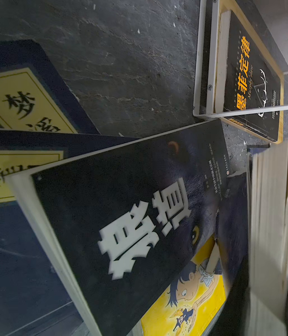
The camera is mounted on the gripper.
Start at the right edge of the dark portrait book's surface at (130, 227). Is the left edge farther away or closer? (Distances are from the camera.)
Closer.
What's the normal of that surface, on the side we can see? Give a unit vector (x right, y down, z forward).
x=0.65, y=0.01, z=-0.76
